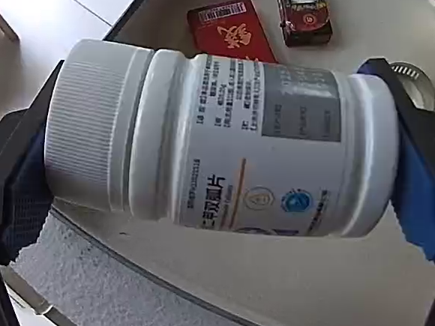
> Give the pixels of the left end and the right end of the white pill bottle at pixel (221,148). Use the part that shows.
(47,117) and (397,160)
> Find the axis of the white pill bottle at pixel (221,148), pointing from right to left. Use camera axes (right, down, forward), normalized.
(-0.99, -0.13, -0.02)
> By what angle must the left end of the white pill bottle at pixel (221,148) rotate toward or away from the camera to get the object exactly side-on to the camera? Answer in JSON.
{"turn": "away", "degrees": 1}
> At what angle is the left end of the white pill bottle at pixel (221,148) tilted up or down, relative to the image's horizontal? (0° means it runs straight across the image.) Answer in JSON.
{"direction": "up", "degrees": 7}
